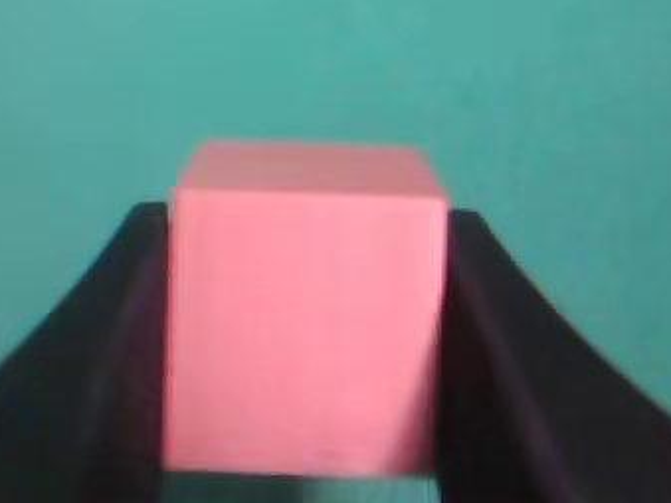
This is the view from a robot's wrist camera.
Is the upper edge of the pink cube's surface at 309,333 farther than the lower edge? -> no
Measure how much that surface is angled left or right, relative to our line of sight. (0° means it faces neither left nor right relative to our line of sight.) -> 0 degrees
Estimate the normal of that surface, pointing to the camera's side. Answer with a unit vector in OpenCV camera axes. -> x=0.03, y=0.27, z=-0.96
